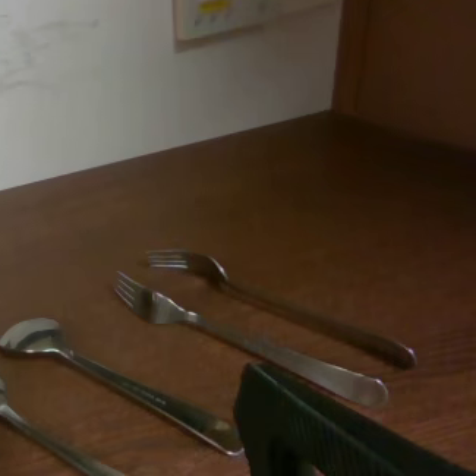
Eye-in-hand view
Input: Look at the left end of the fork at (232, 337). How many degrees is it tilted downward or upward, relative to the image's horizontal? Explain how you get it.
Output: Ends: left (113, 288); right (387, 400)
Result: upward by 22°
